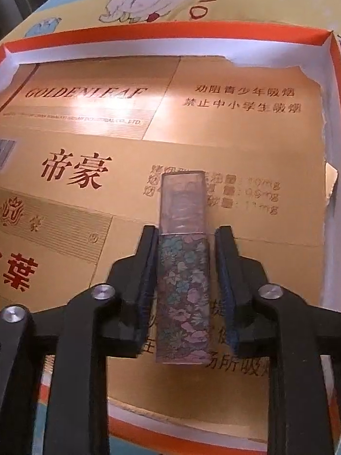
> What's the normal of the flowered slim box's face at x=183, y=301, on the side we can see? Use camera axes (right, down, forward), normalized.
(-0.30, -0.34, -0.89)
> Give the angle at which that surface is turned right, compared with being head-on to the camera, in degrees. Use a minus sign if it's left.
-15
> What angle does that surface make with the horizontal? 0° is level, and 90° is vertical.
8 deg
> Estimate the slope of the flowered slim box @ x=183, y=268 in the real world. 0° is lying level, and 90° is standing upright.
2 deg
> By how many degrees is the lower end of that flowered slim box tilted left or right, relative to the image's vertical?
0 deg
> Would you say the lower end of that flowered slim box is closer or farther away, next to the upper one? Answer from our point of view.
closer
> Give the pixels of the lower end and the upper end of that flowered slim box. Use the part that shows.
x=183, y=364 and x=184, y=171
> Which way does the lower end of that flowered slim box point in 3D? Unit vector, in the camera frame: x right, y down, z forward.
(-0.03, 0.93, -0.37)
